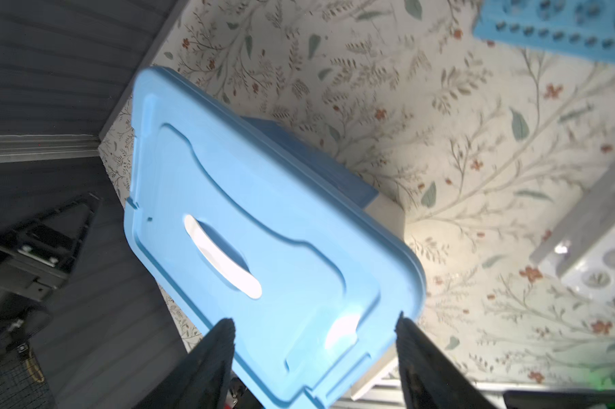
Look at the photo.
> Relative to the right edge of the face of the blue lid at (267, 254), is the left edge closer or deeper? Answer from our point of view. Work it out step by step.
Normal (right, down, forward): [-0.49, 0.26, -0.83]
Result: deeper
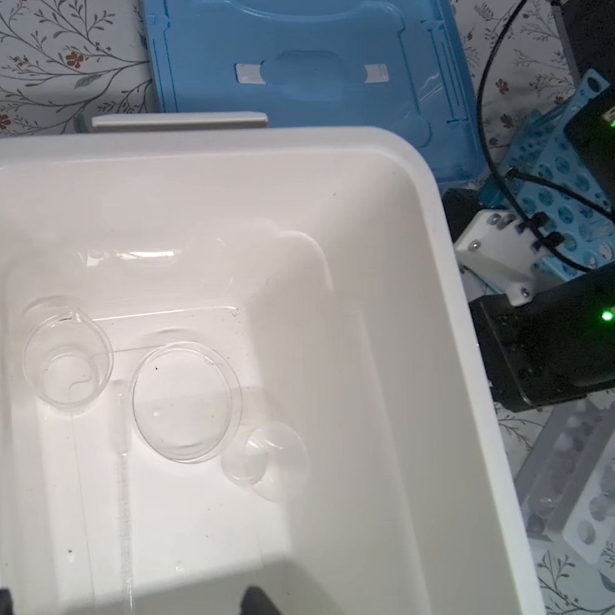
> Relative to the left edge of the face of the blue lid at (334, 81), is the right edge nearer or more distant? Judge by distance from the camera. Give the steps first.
Normal (right, down, forward): [0.52, -0.29, -0.81]
Result: more distant
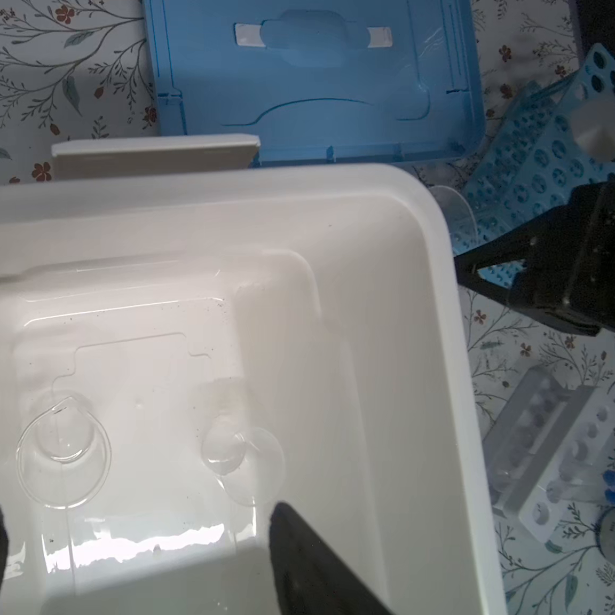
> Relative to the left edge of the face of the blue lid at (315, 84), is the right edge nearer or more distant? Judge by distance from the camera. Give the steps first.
Normal (right, down, forward): [0.57, -0.08, -0.82]
Result: more distant
